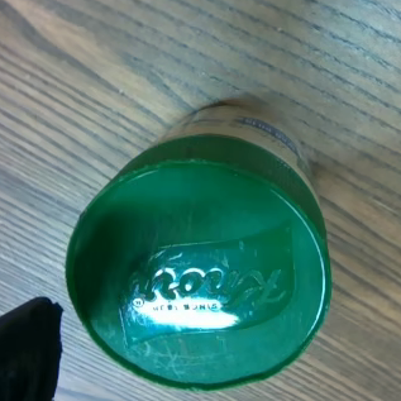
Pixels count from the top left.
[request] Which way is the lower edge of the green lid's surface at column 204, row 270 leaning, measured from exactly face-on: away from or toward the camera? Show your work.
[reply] Normal (right, down, forward): (-0.18, 0.32, -0.93)
Result: Away
